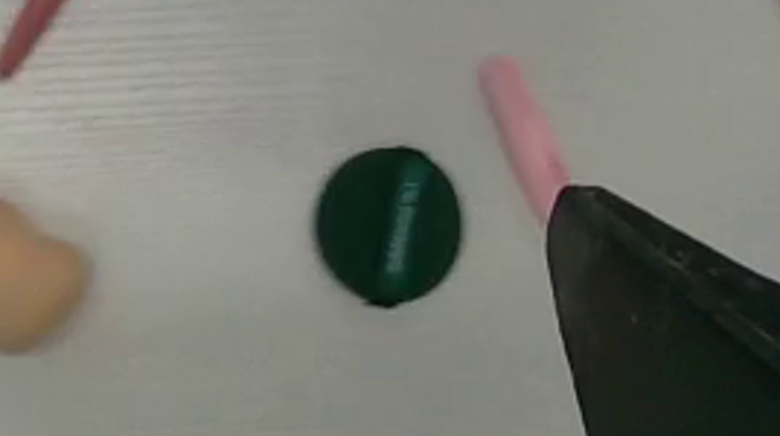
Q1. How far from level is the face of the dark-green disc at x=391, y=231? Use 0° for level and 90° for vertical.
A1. 3 degrees.

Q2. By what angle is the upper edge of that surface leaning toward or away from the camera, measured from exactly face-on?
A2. Toward by 1 degree.

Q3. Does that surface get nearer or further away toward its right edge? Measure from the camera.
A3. Further away.

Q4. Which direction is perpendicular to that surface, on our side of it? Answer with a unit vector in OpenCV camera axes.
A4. (0.30, 0.00, -0.95)

